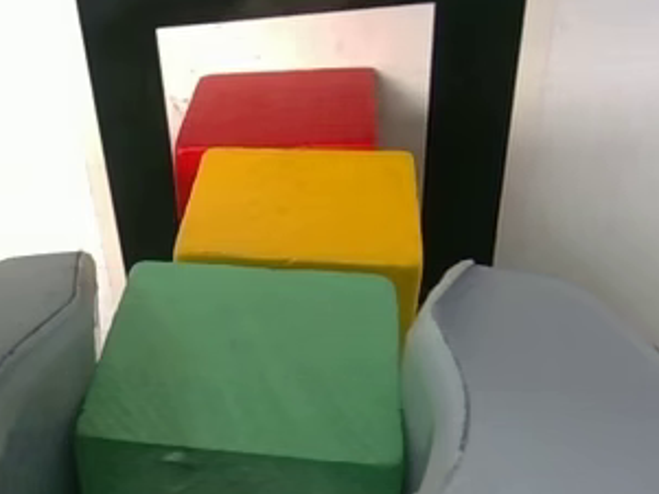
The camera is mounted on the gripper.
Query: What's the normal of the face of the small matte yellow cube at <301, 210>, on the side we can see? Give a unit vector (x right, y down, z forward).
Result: [0.05, -0.81, -0.58]
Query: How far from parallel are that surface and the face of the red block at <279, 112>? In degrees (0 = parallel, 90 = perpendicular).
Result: 3°.
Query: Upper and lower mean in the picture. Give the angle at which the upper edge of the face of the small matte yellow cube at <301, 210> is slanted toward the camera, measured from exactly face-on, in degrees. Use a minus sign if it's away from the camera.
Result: -57
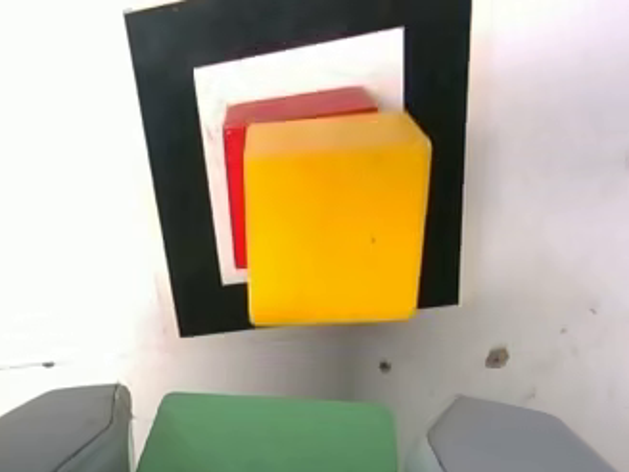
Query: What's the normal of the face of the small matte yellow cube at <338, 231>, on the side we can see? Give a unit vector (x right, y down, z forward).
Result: [0.05, 0.31, -0.95]
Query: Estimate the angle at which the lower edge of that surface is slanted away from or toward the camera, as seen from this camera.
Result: Away from the camera by 18°.
